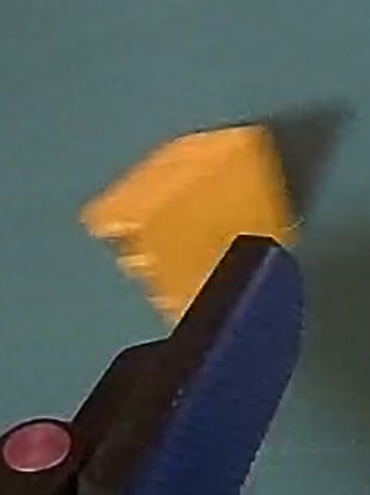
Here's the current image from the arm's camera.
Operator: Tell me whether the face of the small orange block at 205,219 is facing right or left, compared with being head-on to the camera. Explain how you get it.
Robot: Normal (right, down, forward): [0.57, 0.62, -0.54]
Result: Right
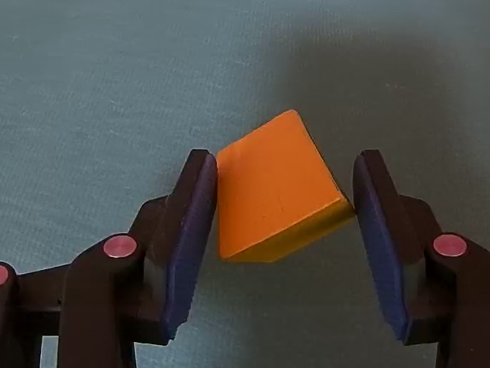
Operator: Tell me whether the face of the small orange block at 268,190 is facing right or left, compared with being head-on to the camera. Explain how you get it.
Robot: Normal (right, down, forward): [-0.54, -0.54, -0.64]
Result: Left
